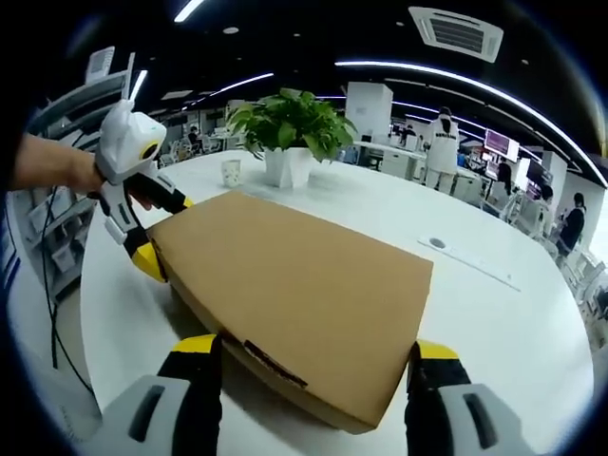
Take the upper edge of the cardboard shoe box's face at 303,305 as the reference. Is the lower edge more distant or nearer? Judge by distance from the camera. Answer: nearer
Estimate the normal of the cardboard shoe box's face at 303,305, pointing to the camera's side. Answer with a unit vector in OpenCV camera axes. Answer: [0.05, -0.87, -0.48]
